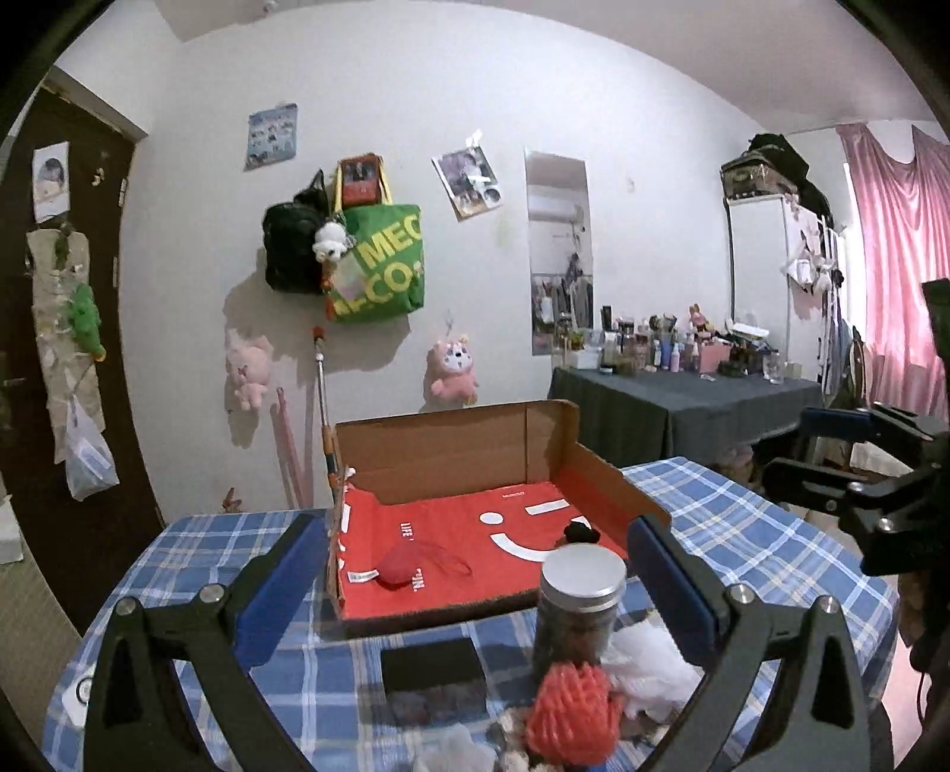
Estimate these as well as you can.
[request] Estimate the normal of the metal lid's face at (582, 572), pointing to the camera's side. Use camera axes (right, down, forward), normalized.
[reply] x=-0.06, y=-0.98, z=-0.19
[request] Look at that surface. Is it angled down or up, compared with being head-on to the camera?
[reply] up
